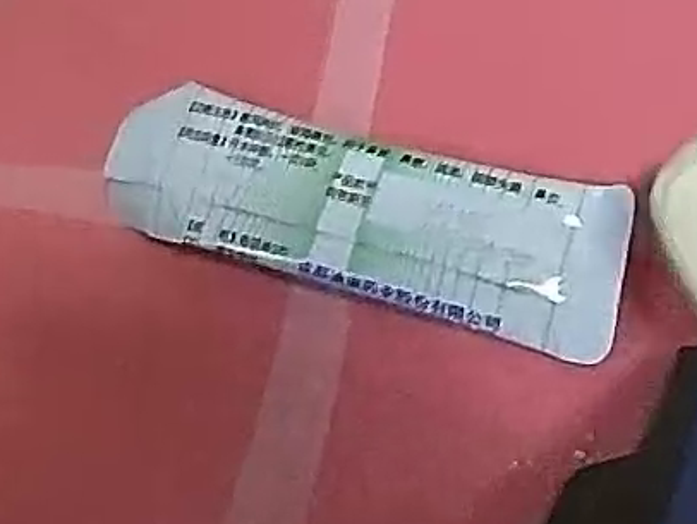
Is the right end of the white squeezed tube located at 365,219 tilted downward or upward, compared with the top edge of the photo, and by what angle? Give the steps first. Ends: right 624,292; left 112,136
Result: down by 17°
